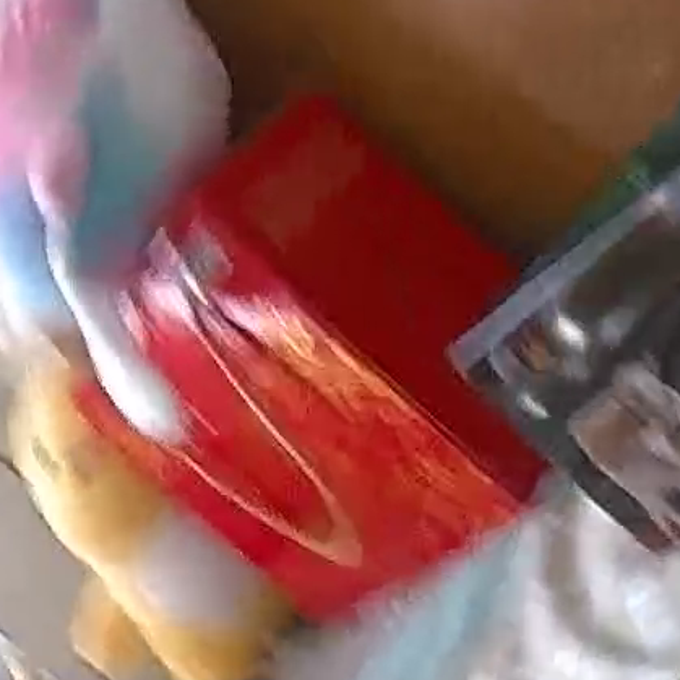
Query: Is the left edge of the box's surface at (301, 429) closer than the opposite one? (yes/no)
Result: No.
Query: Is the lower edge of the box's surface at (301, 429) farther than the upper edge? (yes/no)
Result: Yes.
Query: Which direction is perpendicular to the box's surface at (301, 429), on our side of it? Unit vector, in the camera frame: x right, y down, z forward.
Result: (-0.49, 0.59, -0.63)
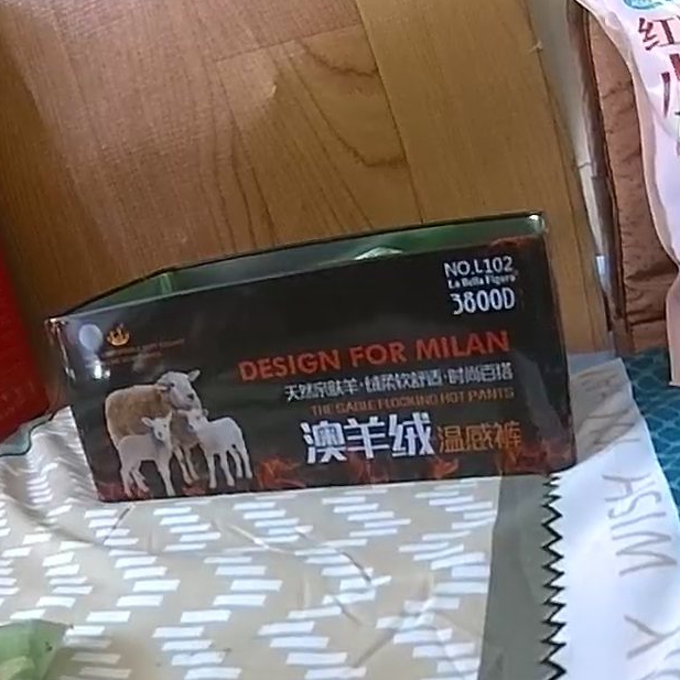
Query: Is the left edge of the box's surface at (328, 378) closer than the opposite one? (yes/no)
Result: No.
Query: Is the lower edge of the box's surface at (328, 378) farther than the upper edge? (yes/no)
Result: Yes.
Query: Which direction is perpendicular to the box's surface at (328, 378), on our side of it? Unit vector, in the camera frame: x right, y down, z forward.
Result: (-0.22, 0.23, -0.95)
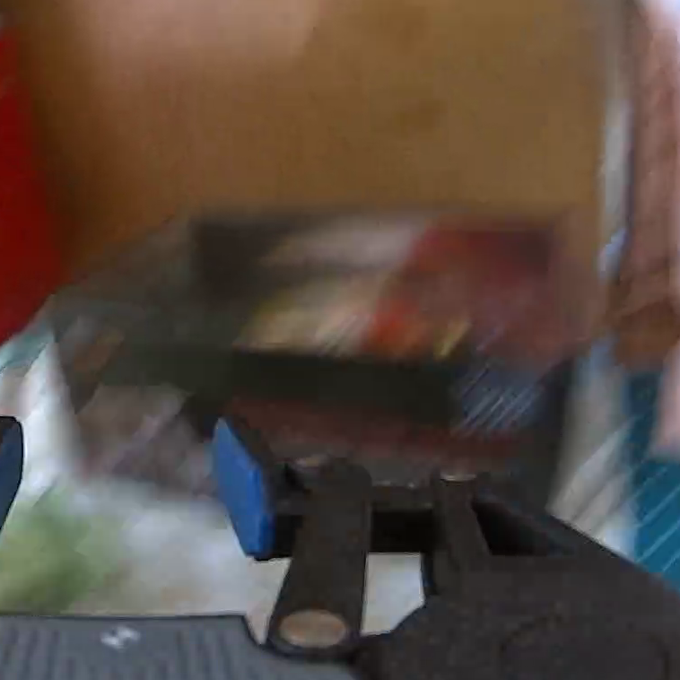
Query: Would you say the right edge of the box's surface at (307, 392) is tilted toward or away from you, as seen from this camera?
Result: Toward me.
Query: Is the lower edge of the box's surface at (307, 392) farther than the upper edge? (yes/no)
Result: Yes.
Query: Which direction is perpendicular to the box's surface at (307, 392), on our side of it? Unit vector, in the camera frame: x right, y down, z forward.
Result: (-0.31, 0.41, -0.86)
